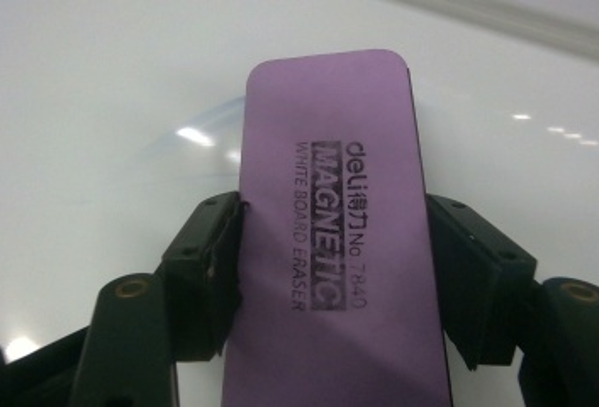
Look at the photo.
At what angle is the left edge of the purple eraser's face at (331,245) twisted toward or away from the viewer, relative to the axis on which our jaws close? 9° away from the viewer
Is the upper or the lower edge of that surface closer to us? The lower edge
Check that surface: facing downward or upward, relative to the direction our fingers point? Upward
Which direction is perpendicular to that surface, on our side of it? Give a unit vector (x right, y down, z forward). (-0.13, -0.32, -0.94)
